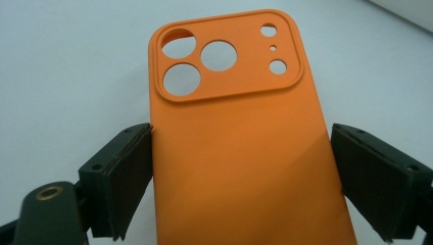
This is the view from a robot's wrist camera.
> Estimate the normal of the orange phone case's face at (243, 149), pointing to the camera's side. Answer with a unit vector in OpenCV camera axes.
x=-0.04, y=-0.22, z=-0.97
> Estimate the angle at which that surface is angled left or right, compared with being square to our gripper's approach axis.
Left by 3°
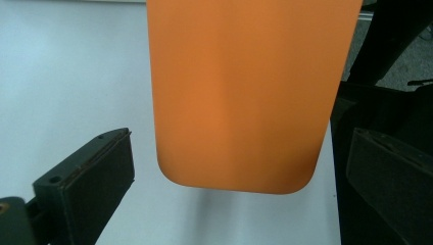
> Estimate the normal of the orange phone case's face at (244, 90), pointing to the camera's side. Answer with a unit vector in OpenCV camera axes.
x=-0.07, y=0.40, z=-0.91
